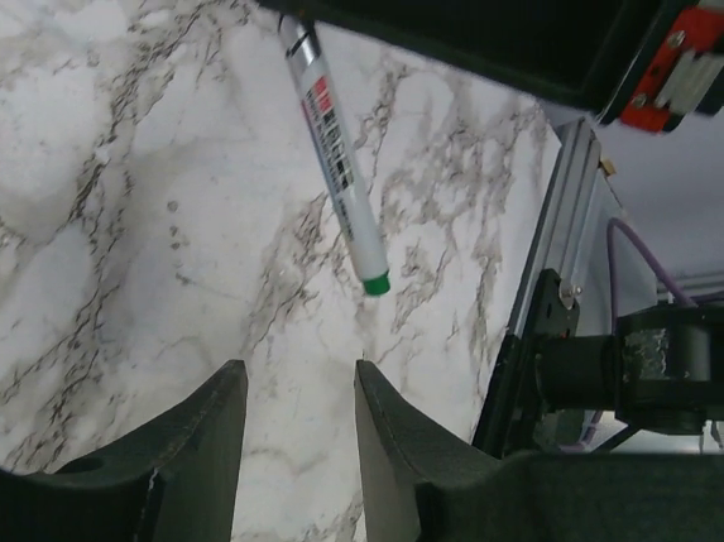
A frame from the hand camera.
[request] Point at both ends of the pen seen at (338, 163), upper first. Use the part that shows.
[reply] (289, 13) and (381, 294)
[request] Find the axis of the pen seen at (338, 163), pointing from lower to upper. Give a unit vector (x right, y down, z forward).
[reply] [-0.29, -0.86, -0.42]
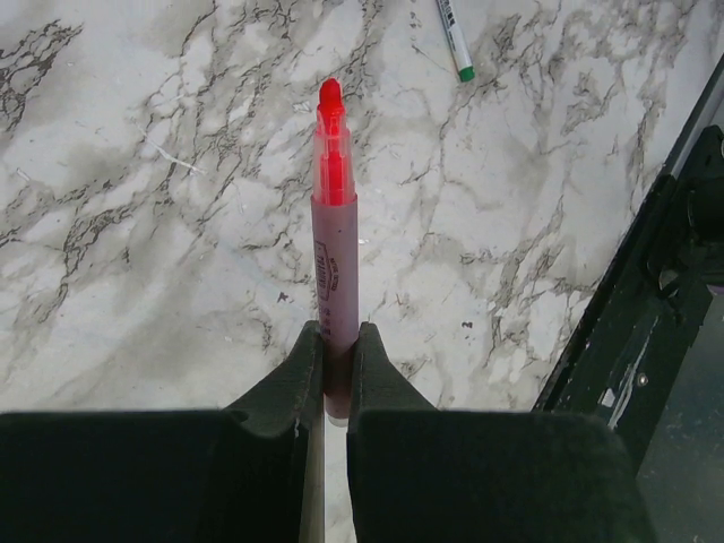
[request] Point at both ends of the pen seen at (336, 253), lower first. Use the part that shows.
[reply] (341, 420) and (330, 79)
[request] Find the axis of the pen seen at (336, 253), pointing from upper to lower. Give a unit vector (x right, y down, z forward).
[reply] [0.00, 0.85, 0.52]
